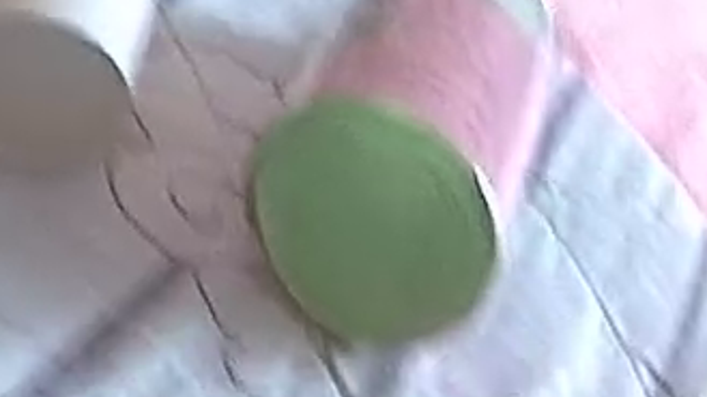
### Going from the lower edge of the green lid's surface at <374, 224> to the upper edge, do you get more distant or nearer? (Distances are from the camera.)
nearer

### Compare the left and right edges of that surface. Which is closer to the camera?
right

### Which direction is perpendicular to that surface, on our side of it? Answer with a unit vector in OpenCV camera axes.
[-0.21, 0.45, -0.87]

